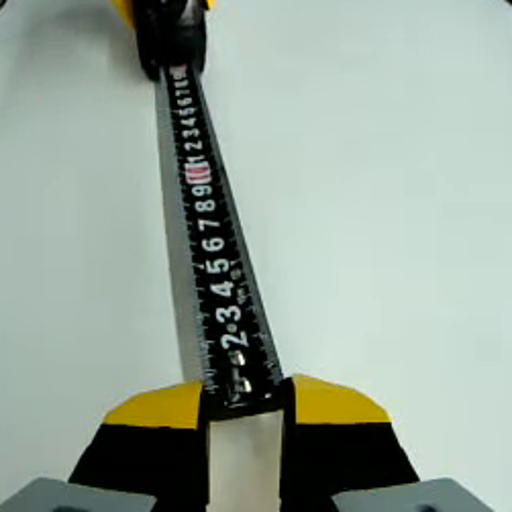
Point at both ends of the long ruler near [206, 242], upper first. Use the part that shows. [173, 67] and [245, 415]
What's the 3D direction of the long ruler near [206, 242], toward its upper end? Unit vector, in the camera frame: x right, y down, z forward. (-0.23, -0.75, 0.62)
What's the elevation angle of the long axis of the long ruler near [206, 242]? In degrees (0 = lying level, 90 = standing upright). 6 deg.
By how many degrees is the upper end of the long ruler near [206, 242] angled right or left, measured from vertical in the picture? 12 deg left.
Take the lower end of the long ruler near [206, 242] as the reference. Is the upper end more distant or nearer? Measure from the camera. More distant.
